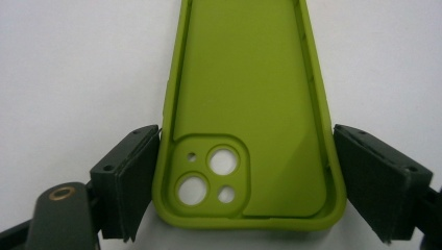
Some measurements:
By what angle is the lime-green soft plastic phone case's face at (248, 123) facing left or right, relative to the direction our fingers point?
Left by 2 deg
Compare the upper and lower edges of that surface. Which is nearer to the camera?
Lower
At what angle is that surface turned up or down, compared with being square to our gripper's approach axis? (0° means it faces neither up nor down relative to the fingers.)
Up by 45 deg
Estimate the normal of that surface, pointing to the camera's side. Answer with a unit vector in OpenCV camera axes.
[-0.03, -0.46, -0.89]
